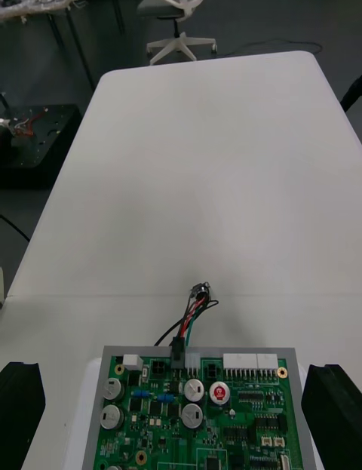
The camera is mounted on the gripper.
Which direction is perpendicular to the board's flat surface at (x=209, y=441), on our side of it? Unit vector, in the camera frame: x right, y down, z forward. [-0.12, -0.54, -0.83]
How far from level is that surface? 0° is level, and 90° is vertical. 4 degrees
